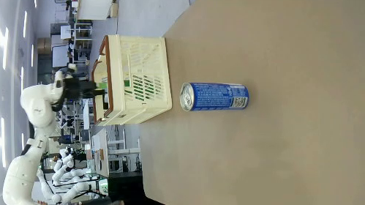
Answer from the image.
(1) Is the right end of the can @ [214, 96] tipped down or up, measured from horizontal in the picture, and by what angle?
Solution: 2° down
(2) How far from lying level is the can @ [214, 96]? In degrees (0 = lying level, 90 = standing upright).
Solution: 82°
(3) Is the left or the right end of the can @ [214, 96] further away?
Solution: right
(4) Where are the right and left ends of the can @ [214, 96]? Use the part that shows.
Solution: [248, 98] and [180, 96]
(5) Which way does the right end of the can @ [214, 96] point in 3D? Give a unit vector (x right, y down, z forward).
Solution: x=0.94, y=0.00, z=0.35
